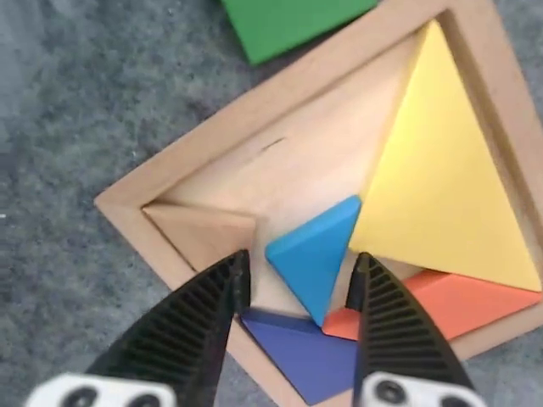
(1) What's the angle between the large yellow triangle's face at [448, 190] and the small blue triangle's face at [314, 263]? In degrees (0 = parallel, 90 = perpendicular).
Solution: 4 degrees
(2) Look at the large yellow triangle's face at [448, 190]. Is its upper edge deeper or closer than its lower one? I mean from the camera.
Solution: closer
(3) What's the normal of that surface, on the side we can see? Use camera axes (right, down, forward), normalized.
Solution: x=-0.06, y=0.37, z=-0.93
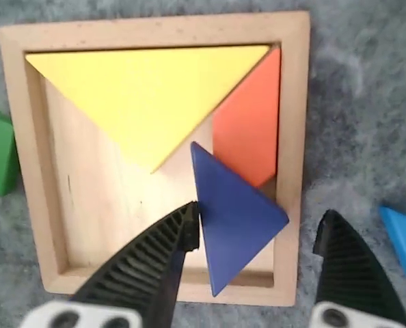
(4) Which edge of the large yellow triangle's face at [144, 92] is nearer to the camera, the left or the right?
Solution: right
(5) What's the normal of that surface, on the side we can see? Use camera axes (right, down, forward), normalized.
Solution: x=-0.19, y=0.23, z=-0.95
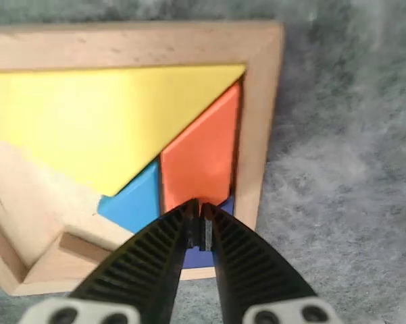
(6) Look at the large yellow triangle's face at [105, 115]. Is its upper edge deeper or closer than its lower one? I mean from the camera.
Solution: closer
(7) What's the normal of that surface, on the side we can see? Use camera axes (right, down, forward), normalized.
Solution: x=0.07, y=0.61, z=-0.79
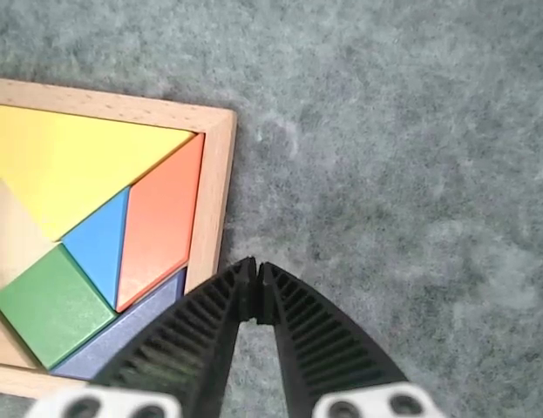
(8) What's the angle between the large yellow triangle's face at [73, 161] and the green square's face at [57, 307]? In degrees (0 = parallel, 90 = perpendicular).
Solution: 2 degrees
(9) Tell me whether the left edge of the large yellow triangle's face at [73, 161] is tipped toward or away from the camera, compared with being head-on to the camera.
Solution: away
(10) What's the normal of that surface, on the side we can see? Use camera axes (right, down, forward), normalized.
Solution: x=-0.08, y=0.03, z=-1.00
